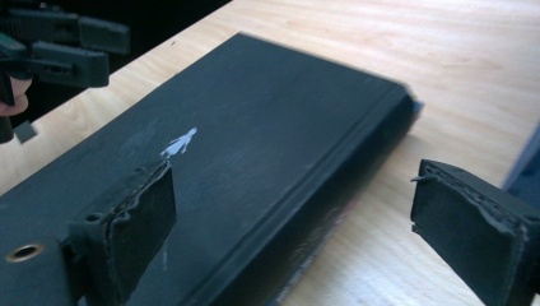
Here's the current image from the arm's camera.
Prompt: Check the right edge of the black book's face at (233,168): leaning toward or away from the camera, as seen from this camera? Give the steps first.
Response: Normal (right, down, forward): x=-0.20, y=-0.62, z=-0.76
Result: Toward

